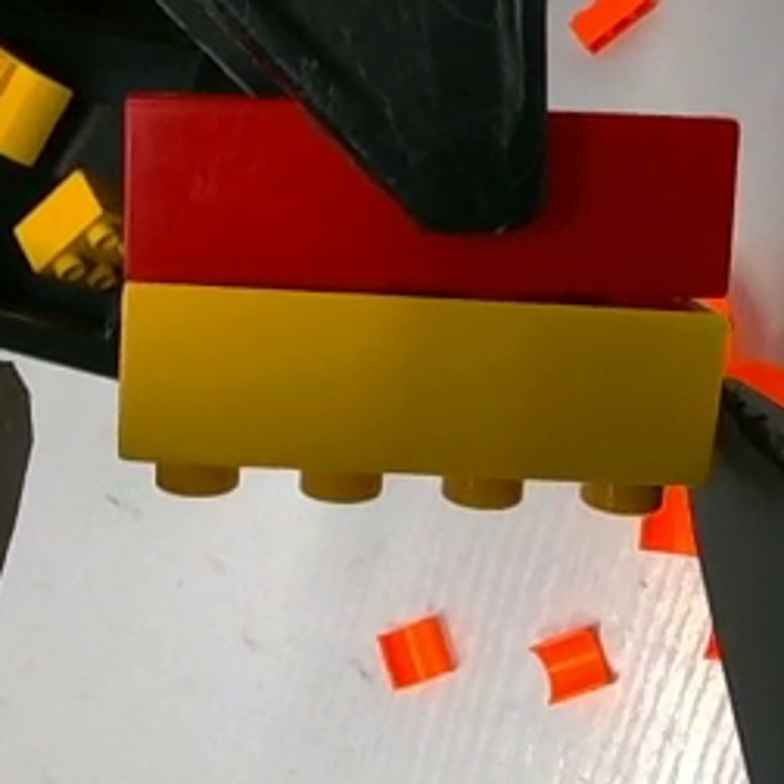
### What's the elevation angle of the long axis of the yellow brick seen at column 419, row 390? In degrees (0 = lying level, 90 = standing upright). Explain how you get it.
Ends: right column 722, row 405; left column 119, row 374
Axis, left to right (right, down, forward): [1.00, 0.05, -0.04]
Up: [-0.45, -0.09, -0.89]
Result: 25 degrees

